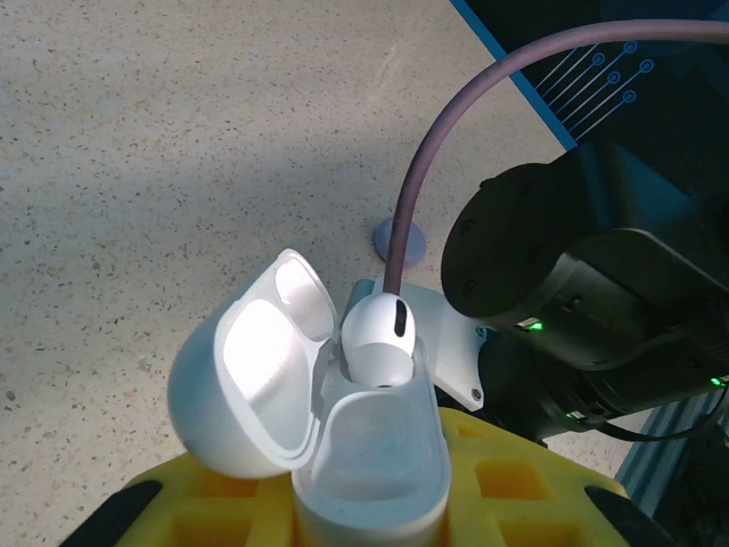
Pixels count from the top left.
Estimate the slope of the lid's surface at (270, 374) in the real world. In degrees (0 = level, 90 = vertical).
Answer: 38°
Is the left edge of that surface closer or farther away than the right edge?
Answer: Closer
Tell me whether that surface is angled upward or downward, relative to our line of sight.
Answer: Upward
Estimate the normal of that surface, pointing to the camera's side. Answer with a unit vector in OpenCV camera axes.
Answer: [0.88, -0.40, -0.27]
